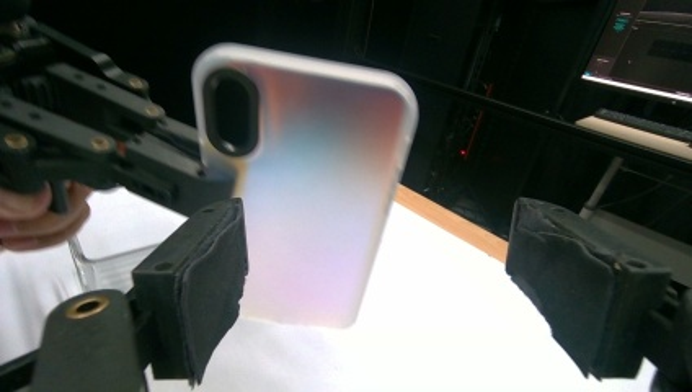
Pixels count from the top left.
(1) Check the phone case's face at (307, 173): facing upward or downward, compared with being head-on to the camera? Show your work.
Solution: Normal (right, down, forward): [-0.06, 0.54, -0.84]
Result: down
